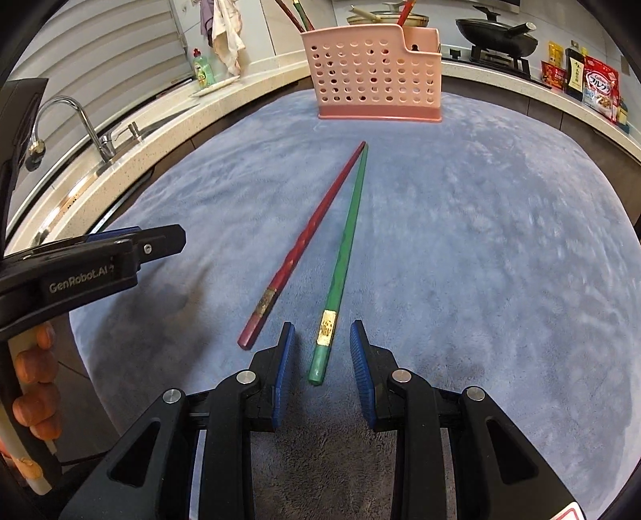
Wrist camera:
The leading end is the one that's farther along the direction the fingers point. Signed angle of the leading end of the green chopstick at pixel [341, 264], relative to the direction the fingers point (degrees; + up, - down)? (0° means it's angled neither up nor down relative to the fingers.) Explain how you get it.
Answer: Ends: upper [366, 143]; lower [313, 385]
Axis, lower to upper (right, down, forward): (0.22, -0.77, 0.60)
Fingers: (0.00, -0.22, 0.98)
Result: 39
